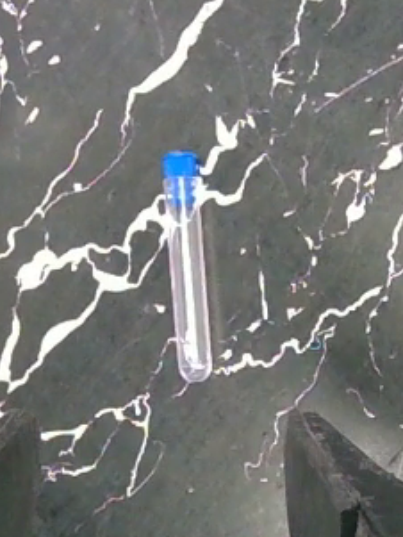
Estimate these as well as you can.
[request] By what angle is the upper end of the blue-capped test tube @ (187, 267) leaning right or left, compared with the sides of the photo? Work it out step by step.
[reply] Ends: upper (178, 152); lower (196, 381)
Result: Left by 4°.
